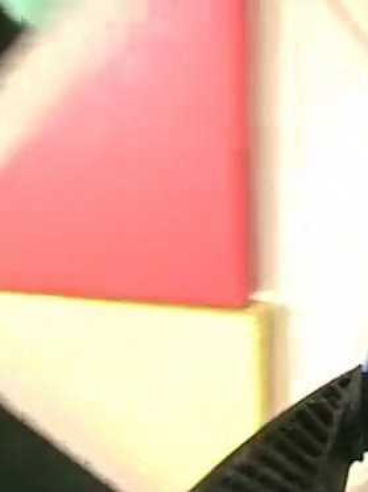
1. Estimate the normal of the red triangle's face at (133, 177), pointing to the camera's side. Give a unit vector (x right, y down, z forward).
[-0.32, 0.34, -0.89]
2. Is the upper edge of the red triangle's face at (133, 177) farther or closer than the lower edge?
closer
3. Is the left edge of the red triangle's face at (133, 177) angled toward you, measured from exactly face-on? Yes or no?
no
